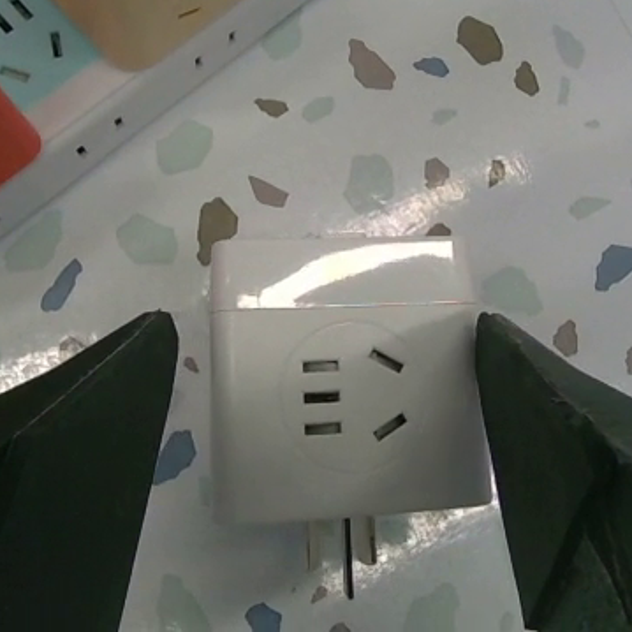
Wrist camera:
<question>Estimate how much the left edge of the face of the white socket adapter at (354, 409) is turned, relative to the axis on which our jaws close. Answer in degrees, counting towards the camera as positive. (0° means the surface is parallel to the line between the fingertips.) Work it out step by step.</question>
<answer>Normal (right, down, forward): [0.05, -0.03, -1.00]
Line between the fingertips: [1.00, 0.01, -0.05]
Result: 6</answer>
